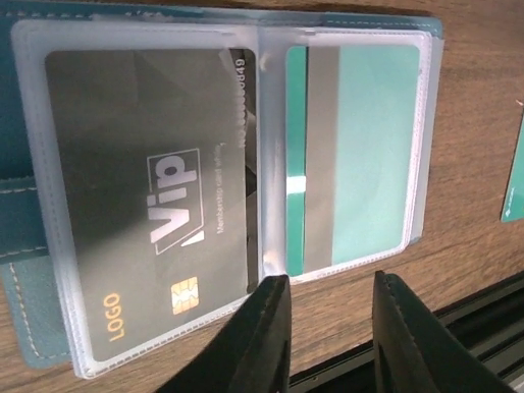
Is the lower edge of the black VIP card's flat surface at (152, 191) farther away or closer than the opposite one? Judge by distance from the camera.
Farther away
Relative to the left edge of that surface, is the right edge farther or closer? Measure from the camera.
Farther
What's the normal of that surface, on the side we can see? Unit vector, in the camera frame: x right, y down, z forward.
[0.50, 0.34, -0.80]
